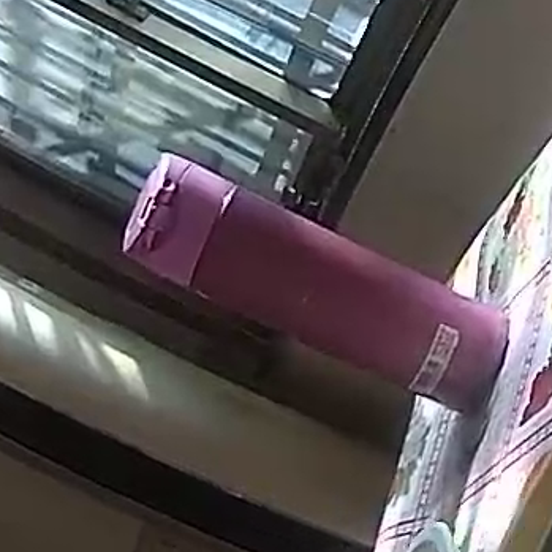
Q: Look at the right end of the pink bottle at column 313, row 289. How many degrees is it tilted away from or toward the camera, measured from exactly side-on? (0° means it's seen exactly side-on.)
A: away from the camera by 2 degrees
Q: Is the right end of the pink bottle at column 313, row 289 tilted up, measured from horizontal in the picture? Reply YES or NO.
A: NO
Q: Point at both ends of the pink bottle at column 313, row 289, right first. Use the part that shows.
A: column 496, row 376 and column 136, row 198
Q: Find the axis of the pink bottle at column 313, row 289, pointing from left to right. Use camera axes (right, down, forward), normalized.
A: x=0.90, y=0.43, z=-0.01
